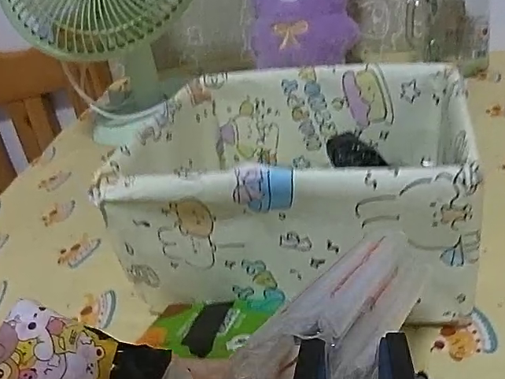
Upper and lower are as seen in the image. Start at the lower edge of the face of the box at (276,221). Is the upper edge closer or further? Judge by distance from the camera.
Closer.
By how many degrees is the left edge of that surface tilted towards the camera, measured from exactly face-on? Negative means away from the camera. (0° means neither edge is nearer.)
-15
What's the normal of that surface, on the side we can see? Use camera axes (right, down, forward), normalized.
(-0.25, 0.55, -0.80)
